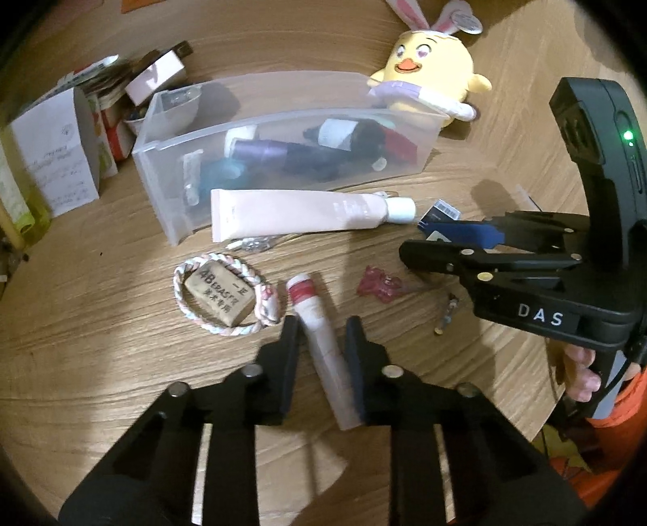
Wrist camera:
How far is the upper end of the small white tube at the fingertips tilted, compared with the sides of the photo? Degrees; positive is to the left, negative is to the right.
20
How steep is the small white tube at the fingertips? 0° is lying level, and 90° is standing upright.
2°.
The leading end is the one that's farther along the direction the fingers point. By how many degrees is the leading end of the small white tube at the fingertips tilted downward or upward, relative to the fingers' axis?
42° upward.
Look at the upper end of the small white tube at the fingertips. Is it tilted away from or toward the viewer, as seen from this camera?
Away from the viewer.
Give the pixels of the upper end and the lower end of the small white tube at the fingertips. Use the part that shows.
x=298, y=275 and x=353, y=427
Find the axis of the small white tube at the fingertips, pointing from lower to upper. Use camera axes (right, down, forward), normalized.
[-0.32, -0.80, 0.51]
